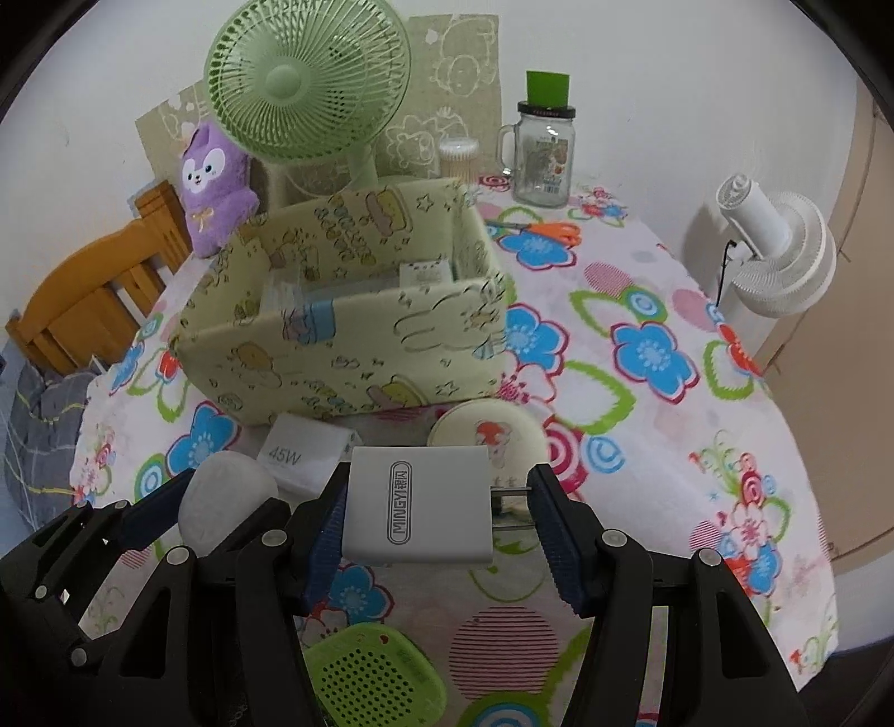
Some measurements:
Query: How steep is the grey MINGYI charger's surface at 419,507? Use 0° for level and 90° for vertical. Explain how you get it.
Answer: Normal (right, down, forward): [-0.07, -0.64, -0.77]
Up: [-0.07, -0.63, -0.77]
Result: 1°
